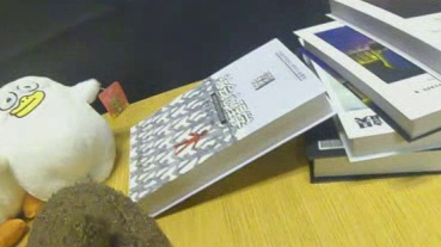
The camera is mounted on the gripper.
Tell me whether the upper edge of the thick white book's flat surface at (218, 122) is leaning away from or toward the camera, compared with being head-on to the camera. Away.
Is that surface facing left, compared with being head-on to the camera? Yes.
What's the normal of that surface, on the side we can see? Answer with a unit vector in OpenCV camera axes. (-0.55, -0.66, -0.51)
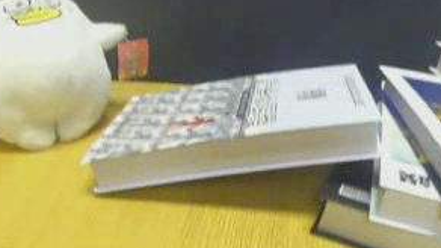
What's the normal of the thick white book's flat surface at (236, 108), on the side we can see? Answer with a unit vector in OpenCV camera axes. (-0.24, -0.90, -0.36)
